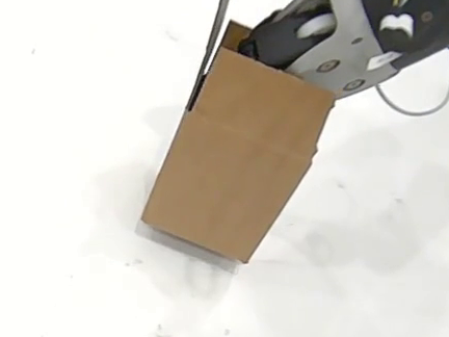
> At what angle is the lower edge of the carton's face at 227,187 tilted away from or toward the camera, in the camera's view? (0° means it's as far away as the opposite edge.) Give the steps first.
Normal (right, down, forward): [-0.09, 0.47, -0.88]
Result: 30° away
